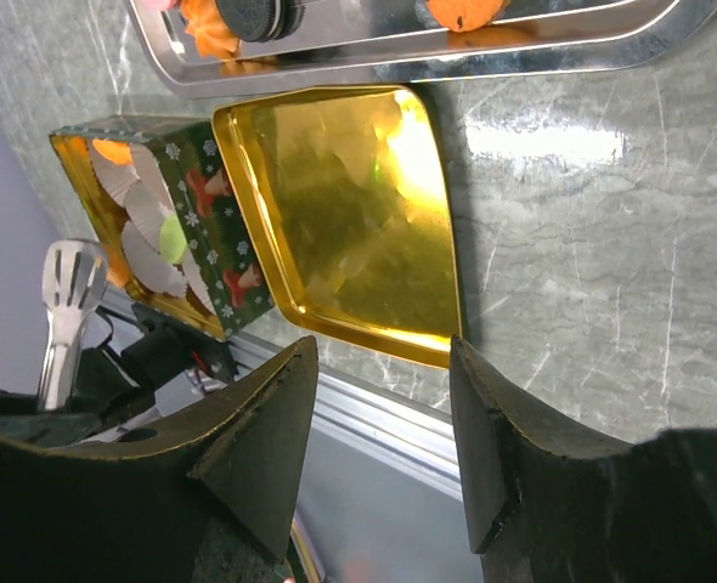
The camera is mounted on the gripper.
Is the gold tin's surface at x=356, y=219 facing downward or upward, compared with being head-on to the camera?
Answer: downward
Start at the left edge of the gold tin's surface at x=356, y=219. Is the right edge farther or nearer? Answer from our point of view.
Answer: nearer
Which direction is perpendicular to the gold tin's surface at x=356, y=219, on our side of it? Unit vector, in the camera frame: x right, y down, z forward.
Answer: (-0.62, 0.50, -0.60)
